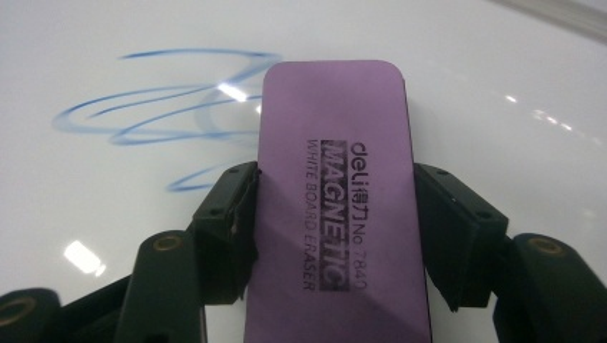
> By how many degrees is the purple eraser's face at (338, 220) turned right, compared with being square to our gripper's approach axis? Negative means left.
-4
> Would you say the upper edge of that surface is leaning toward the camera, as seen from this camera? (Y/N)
N
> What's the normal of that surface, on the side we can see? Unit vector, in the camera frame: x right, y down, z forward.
[-0.05, -0.29, -0.95]
